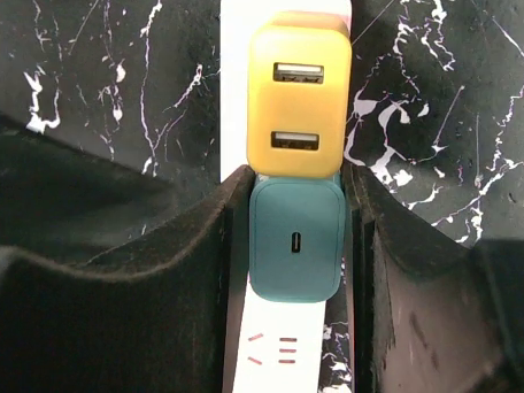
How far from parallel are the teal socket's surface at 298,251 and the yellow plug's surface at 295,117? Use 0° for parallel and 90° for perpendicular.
2 degrees
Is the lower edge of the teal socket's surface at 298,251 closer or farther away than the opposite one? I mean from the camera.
Farther away
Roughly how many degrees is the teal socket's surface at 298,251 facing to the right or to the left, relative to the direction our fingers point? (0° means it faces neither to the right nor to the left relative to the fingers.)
To the left by 3 degrees
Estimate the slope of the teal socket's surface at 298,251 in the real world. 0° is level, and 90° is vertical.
19 degrees
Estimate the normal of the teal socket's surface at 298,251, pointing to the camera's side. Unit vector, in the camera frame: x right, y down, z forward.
x=-0.15, y=0.40, z=-0.90
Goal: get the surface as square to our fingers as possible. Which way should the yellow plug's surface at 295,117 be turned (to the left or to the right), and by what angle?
Turn it to the right by 4 degrees
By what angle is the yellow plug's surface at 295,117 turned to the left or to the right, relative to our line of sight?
To the left by 6 degrees
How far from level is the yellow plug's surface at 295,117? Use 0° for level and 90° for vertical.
18 degrees
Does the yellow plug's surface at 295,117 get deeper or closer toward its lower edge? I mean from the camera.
Deeper
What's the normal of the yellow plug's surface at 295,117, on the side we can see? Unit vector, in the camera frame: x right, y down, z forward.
x=-0.16, y=0.38, z=-0.91
